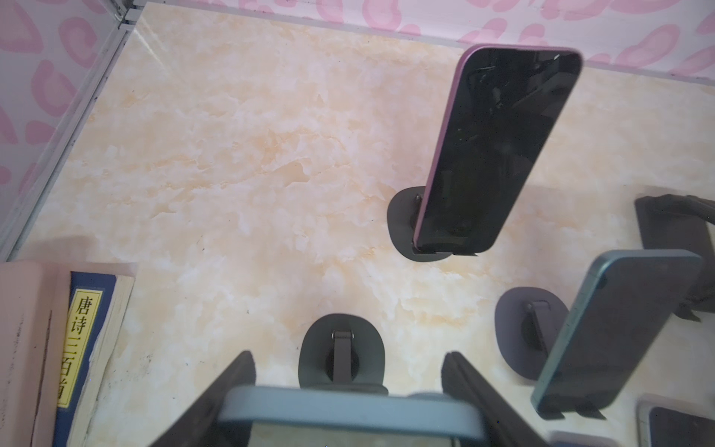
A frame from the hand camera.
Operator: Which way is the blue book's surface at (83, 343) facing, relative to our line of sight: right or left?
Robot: left
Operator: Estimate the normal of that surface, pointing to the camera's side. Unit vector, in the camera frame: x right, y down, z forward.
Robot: (-0.09, -0.27, -0.96)
